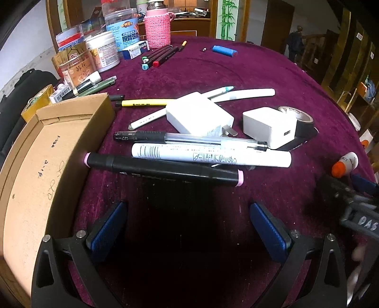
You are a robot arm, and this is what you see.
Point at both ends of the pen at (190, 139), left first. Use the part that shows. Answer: (113, 135) and (267, 147)
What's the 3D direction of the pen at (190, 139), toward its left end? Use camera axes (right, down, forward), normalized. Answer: x=-0.98, y=-0.09, z=0.17
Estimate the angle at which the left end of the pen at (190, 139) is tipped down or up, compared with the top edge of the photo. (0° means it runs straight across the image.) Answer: 5 degrees up
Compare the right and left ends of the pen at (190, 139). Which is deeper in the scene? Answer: Left
